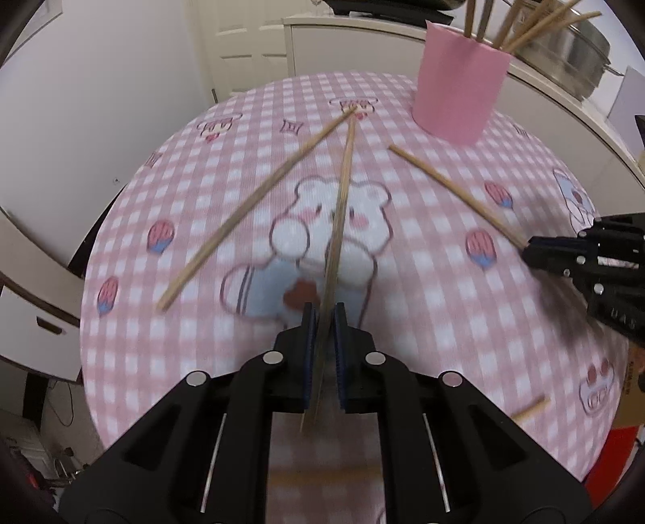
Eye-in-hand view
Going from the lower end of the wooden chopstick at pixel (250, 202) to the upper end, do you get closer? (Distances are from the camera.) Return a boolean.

False

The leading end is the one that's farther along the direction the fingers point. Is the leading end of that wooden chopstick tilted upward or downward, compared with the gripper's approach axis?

Up.

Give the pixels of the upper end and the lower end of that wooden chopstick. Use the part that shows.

(355, 107) and (159, 310)

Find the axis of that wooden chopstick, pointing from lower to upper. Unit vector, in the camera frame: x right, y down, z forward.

[0.54, -0.76, 0.36]

